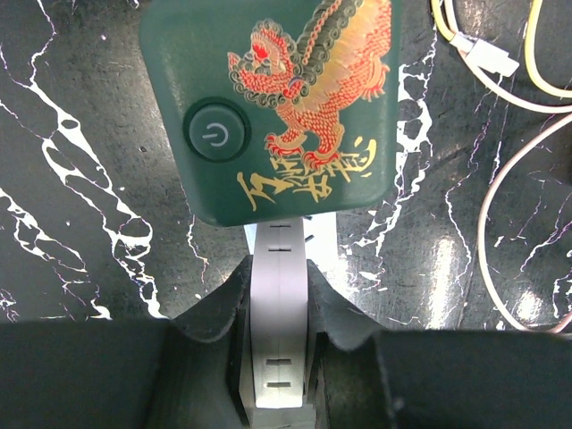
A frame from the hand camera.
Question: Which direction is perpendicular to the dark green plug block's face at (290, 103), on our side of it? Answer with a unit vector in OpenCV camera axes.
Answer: x=0.07, y=0.51, z=-0.86

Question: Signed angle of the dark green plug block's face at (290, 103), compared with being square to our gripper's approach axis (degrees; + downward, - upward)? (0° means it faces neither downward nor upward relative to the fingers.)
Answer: -18

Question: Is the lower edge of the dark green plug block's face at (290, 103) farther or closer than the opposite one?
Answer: farther

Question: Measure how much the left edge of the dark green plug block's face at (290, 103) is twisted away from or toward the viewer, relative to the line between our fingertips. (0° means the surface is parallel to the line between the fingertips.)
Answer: toward by 4°

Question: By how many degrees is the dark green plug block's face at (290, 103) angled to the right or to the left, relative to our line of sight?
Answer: right by 5°

